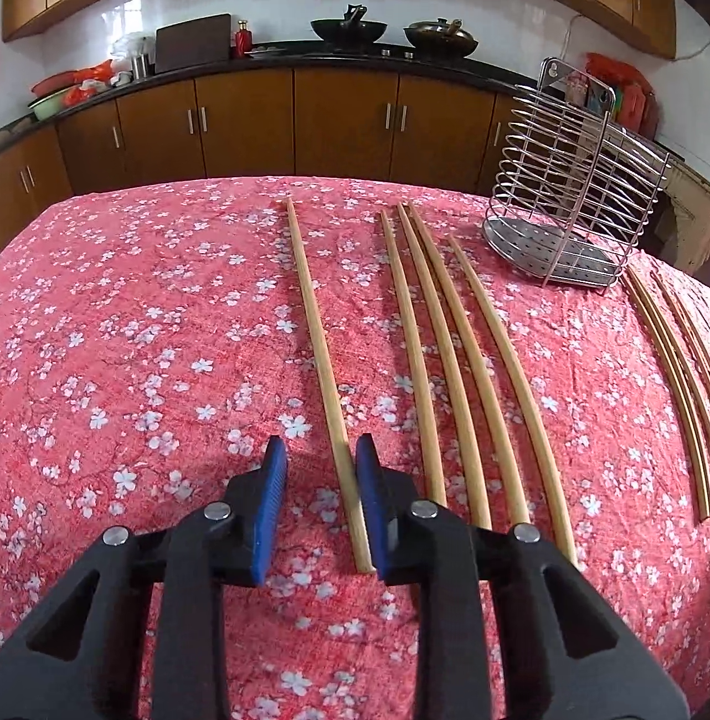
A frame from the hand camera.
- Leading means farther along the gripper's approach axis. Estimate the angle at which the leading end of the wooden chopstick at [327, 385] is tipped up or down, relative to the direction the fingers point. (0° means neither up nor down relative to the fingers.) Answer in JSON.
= {"direction": "up", "degrees": 36}
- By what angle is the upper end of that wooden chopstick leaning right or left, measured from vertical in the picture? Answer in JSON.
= {"direction": "left", "degrees": 12}
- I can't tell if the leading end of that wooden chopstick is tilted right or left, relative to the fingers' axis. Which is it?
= left
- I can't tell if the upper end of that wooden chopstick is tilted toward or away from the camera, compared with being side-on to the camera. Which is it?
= away
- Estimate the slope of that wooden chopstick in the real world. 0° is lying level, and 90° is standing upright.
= 0 degrees
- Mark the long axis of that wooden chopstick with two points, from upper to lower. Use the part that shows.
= [288, 197] and [367, 573]
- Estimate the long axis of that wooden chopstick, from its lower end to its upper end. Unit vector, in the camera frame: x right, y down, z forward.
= [-0.22, -0.77, 0.60]
